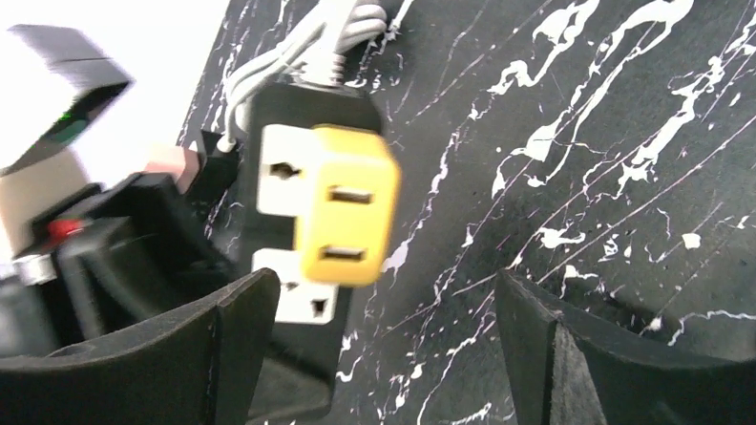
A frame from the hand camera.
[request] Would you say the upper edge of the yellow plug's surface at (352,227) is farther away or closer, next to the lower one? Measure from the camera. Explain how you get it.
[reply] Normal (right, down, forward): (0.06, 0.33, -0.94)
Result: Closer
